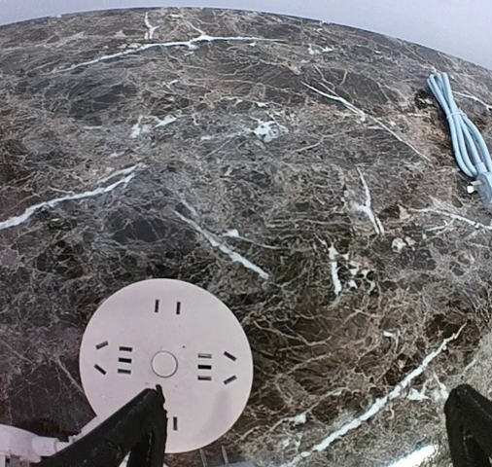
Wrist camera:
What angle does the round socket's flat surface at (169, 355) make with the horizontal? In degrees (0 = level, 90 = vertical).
0 degrees.

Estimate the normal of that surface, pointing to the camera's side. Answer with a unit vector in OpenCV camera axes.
(0.17, -0.44, -0.88)

